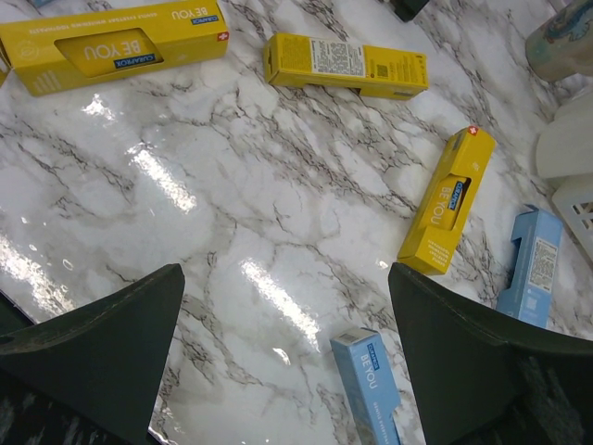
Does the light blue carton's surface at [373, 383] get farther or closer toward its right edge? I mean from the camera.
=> farther
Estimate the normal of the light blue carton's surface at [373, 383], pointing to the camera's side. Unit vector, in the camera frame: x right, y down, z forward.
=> (0.30, -0.14, -0.95)
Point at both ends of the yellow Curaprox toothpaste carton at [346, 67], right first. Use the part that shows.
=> [430, 78] and [263, 56]
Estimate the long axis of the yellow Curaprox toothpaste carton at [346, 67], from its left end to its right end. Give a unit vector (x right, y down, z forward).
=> (0.95, -0.02, 0.32)
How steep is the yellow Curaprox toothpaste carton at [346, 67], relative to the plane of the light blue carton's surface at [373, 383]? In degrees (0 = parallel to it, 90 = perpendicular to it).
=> 1°
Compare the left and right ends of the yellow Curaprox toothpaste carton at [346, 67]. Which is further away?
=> the right end
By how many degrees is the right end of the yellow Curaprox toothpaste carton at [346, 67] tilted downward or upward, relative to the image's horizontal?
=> 8° downward
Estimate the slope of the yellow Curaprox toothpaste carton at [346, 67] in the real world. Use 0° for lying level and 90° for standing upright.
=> 1°
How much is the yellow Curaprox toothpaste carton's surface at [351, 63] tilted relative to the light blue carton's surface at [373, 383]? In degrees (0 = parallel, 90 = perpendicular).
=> 2°
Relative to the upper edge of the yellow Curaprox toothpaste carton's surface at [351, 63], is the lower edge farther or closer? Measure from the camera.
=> closer
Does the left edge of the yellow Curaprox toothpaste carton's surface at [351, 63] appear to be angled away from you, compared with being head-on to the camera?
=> no
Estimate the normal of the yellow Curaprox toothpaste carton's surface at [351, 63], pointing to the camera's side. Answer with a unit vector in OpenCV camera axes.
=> (0.31, -0.10, -0.94)
